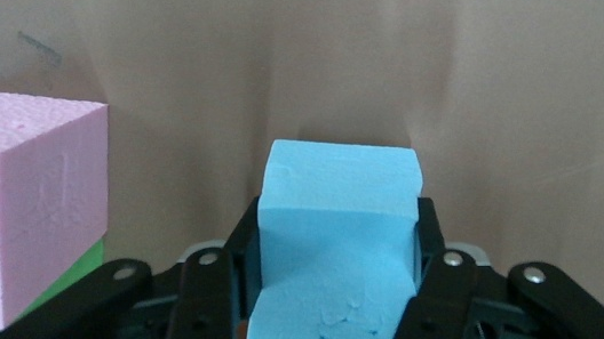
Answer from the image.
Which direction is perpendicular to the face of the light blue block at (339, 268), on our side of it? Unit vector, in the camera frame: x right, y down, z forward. [-0.09, 0.32, -0.94]
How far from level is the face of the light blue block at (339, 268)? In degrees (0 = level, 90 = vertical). 6 deg
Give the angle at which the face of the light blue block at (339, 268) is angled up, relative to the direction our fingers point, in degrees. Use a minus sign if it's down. -1
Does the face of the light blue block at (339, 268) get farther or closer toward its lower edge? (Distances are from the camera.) farther
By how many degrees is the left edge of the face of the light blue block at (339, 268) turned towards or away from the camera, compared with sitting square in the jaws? 3 deg towards
